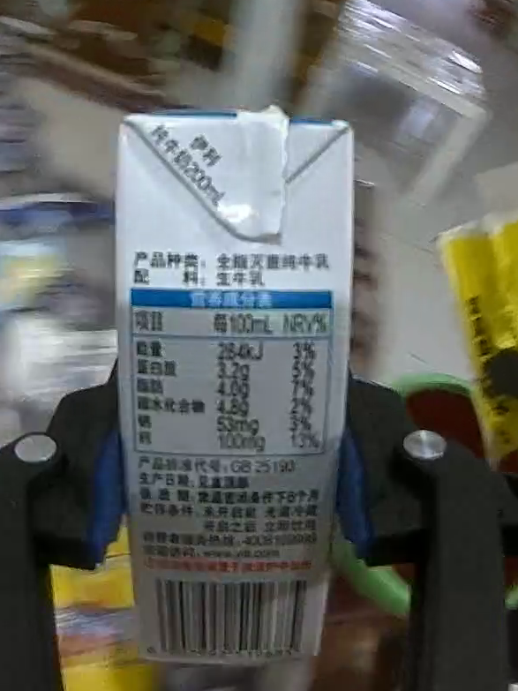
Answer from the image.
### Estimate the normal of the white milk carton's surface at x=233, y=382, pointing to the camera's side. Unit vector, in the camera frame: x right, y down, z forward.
[0.07, 0.25, -0.97]

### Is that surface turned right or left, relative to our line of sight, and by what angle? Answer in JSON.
{"direction": "right", "degrees": 1}

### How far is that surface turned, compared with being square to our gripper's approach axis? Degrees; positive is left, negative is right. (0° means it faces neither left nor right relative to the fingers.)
0

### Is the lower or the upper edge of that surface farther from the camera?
lower

